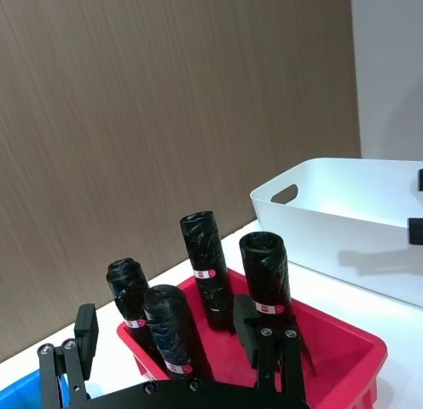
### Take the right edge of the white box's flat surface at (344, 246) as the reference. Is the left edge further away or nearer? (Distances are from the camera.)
further away

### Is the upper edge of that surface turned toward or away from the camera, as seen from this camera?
toward

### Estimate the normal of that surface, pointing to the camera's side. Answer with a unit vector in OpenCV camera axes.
(-0.71, 0.49, -0.51)

